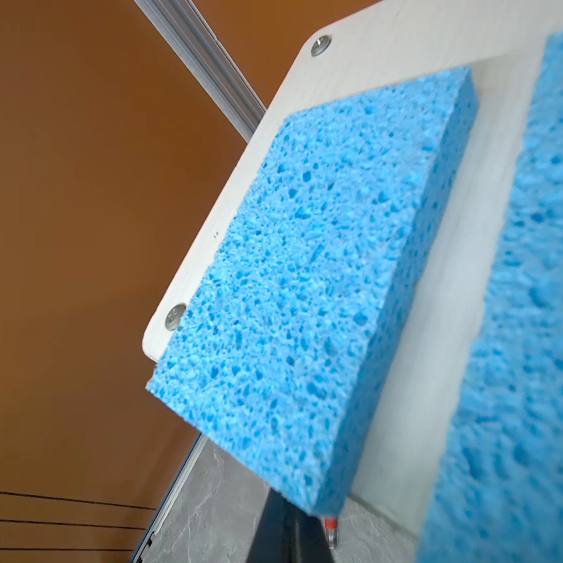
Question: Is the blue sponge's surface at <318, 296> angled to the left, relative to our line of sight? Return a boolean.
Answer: true

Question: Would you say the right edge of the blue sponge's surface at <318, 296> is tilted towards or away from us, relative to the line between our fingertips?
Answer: towards

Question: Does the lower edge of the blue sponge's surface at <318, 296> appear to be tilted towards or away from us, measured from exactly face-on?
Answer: towards

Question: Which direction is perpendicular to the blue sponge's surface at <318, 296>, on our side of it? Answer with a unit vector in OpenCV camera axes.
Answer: (-0.55, -0.48, -0.68)

